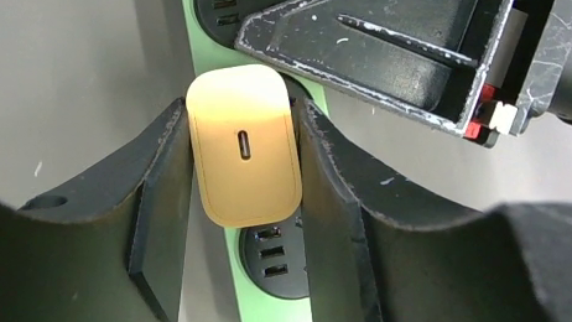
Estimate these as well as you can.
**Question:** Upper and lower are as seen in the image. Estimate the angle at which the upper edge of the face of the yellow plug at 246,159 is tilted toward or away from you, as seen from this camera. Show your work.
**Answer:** Normal (right, down, forward): x=0.09, y=0.11, z=-0.99
Result: Toward by 6°.

